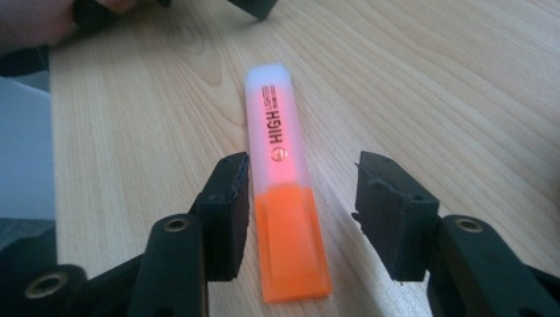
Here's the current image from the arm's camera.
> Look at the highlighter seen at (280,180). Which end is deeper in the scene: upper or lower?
upper
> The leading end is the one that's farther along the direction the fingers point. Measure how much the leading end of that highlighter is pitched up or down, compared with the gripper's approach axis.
39° up
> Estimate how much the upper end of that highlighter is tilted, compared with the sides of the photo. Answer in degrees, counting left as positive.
8
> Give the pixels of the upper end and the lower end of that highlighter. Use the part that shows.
(265,65) and (297,301)
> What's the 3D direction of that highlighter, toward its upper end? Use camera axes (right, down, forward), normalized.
(-0.12, -0.82, 0.56)
